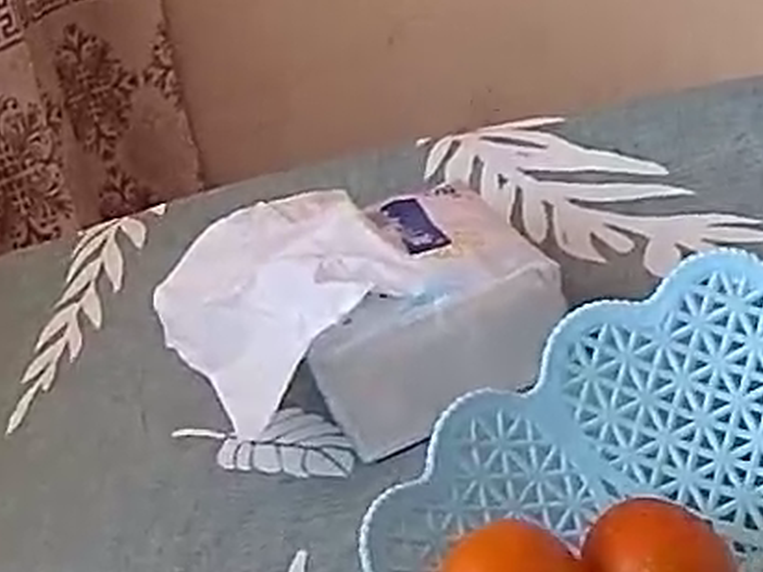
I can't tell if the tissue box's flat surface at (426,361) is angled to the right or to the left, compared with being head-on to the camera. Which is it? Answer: Right
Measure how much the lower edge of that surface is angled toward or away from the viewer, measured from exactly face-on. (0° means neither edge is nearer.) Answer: Away by 19 degrees
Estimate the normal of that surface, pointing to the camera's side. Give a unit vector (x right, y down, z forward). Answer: (0.14, 0.27, -0.95)
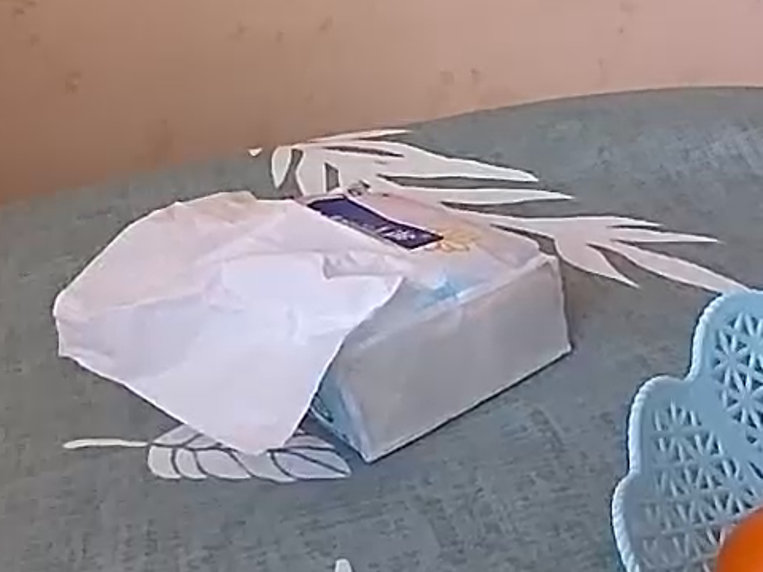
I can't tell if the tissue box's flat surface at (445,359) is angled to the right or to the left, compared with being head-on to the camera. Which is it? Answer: Right
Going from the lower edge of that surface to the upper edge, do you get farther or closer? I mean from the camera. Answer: Closer
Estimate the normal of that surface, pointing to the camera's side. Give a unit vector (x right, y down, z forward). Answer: (0.55, 0.26, -0.80)
